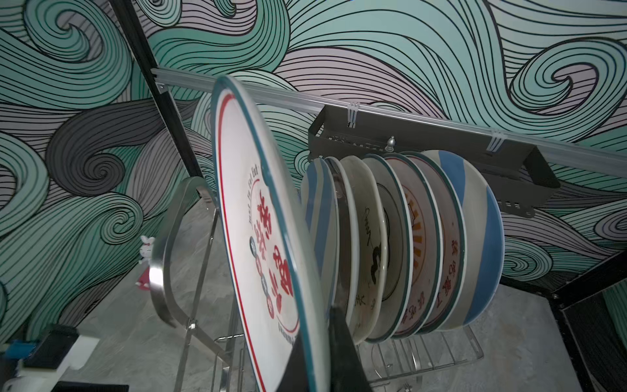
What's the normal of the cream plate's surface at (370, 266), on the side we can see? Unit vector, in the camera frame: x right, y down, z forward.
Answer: (-0.81, -0.09, -0.58)
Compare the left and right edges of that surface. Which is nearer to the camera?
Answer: the right edge
